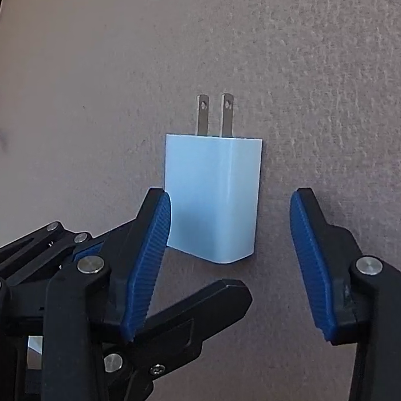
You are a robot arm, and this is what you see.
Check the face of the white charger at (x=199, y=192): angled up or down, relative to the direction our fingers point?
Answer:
Up.
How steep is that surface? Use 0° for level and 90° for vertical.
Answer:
2°.
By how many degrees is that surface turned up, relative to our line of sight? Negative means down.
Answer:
-6
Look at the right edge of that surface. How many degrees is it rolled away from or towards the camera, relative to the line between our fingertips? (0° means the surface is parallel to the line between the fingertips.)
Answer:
Towards by 40°.
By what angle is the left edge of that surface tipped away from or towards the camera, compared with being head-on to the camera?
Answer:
Away by 45°.
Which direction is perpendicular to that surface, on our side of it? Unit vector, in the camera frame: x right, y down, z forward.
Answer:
x=-0.70, y=0.09, z=-0.71
